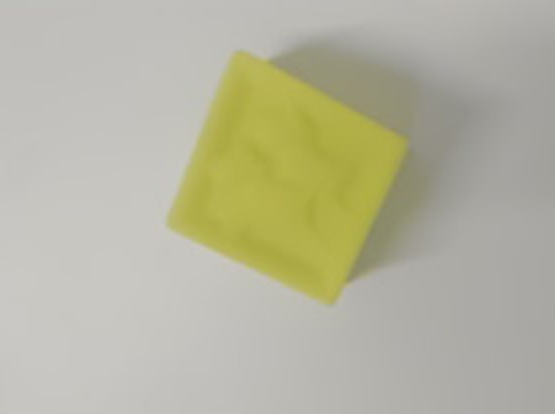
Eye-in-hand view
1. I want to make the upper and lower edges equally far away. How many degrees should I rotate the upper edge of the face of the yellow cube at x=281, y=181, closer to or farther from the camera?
turn it farther from the camera by 2 deg
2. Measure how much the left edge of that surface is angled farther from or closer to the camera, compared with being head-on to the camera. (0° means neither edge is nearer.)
farther by 5 deg
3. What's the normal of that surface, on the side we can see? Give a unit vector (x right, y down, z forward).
(-0.09, 0.06, -0.99)
